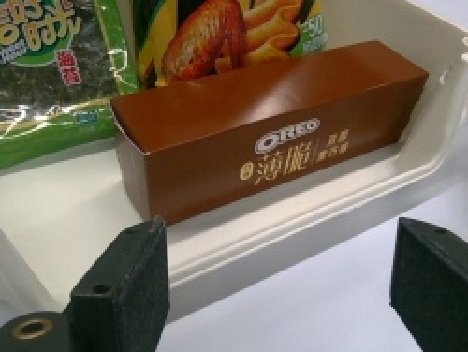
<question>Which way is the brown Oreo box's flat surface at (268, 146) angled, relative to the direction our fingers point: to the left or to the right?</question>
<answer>right</answer>
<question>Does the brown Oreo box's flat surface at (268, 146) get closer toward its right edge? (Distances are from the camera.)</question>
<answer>no</answer>
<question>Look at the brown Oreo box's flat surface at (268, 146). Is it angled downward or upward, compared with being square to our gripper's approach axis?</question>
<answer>down</answer>
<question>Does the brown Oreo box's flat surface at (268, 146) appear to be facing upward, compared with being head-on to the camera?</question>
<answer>no</answer>
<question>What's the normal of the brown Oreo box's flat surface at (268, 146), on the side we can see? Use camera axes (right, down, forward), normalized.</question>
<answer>[0.50, 0.59, -0.63]</answer>
